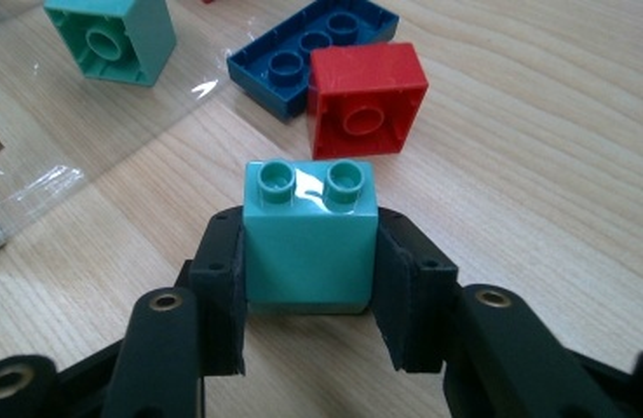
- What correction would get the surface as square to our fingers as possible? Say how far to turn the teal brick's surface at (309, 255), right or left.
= Turn it right by 2°.
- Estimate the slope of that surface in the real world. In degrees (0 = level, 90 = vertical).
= 44°.
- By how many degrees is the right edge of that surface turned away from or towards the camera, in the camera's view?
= Away by 3°.
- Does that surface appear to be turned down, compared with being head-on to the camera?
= Yes.
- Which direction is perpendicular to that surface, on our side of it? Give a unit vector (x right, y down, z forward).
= [0.09, 0.27, -0.96]
